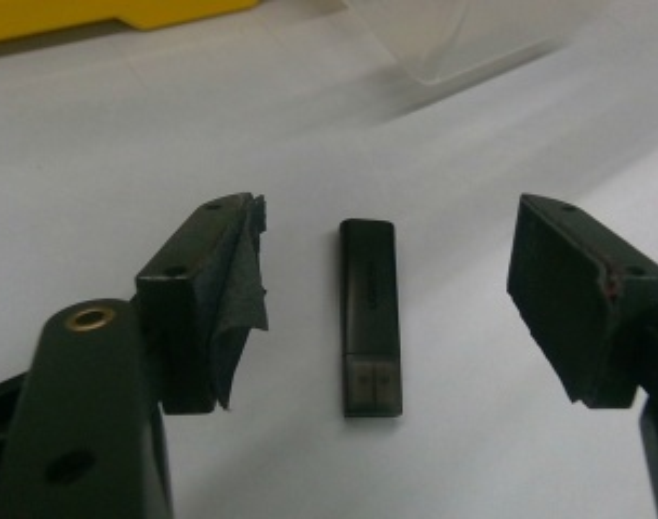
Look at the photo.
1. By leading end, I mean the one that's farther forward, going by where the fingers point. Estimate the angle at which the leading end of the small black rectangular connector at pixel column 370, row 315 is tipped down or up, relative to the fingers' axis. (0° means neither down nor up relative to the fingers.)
45 degrees up
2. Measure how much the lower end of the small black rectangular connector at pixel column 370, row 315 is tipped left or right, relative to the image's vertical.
1 degree right
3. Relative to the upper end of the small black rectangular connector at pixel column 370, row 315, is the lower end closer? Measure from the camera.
yes
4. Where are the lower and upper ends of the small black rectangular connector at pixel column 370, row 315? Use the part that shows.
column 373, row 416 and column 368, row 219
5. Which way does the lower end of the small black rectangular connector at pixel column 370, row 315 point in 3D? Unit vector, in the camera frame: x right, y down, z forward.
x=-0.02, y=0.89, z=-0.46
